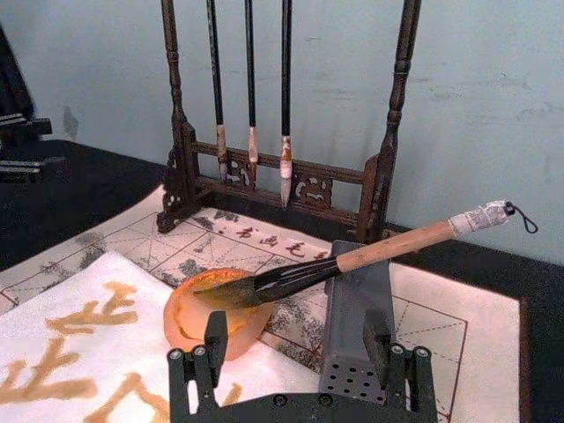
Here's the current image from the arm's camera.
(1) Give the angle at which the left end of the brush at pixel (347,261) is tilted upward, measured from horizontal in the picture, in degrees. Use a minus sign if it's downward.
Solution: -18
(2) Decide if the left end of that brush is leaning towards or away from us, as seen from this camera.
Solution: Away from us
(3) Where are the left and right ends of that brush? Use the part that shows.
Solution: (198,308) and (516,207)
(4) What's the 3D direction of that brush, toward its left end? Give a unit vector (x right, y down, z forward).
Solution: (-0.85, 0.35, 0.39)
